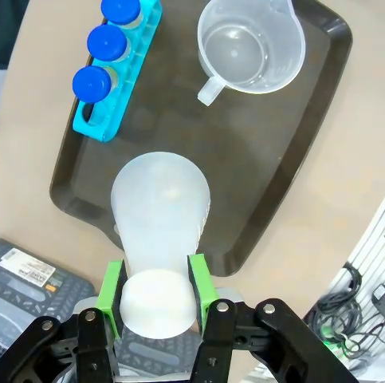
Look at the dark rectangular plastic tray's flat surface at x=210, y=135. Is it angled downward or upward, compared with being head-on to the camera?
downward
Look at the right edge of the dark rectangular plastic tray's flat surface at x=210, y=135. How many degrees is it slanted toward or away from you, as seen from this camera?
away from me by 4 deg
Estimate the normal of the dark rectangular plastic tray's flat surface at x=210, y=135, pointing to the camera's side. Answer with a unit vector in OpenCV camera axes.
x=0.00, y=0.35, z=-0.94
